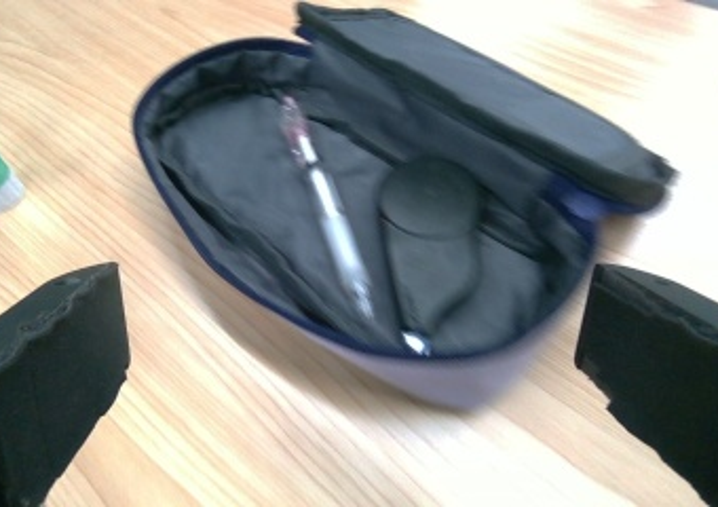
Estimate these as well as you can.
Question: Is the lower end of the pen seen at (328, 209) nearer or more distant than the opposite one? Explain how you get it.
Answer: Ends: lower (371, 318); upper (283, 96)
Axis, upper to lower (right, down, forward): (0.32, 0.79, -0.52)
Result: Nearer

